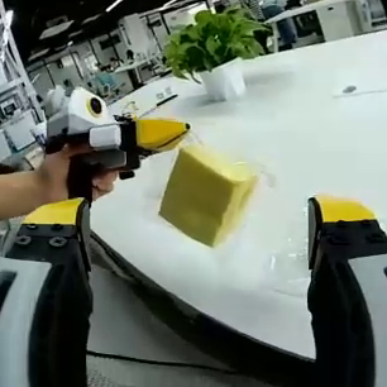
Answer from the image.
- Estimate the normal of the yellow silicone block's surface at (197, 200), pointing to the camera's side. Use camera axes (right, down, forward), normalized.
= (-0.57, 0.17, -0.80)
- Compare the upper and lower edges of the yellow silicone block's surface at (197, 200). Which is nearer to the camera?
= Upper
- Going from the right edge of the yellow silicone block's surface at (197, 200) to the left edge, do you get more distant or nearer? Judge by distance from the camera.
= More distant
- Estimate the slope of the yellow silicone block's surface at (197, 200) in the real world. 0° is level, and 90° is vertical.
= 58 deg
